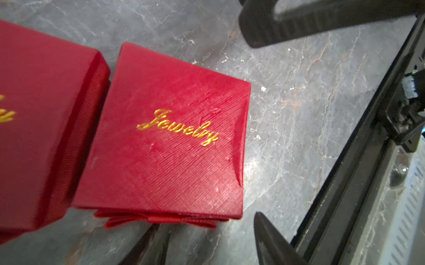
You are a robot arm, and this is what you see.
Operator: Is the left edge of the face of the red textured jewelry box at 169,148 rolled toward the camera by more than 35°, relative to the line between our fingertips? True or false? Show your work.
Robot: Normal (right, down, forward): (0.31, -0.23, -0.92)
Line between the fingertips: (1.00, 0.00, 0.01)
Result: false
